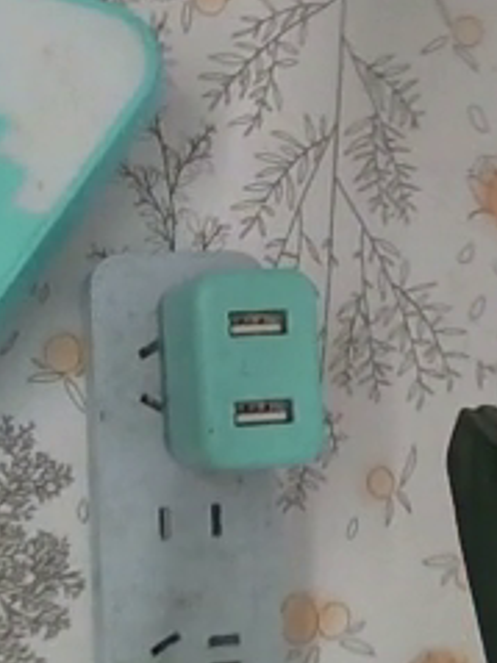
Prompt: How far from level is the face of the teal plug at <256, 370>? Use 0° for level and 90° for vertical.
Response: 1°

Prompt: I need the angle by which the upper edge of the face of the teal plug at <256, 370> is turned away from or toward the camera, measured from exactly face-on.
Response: 2° away from the camera

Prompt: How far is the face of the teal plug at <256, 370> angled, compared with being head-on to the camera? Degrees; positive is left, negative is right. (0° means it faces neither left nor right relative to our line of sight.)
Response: -16

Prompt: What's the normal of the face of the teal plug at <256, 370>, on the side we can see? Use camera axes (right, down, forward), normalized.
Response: (0.27, -0.06, -0.96)

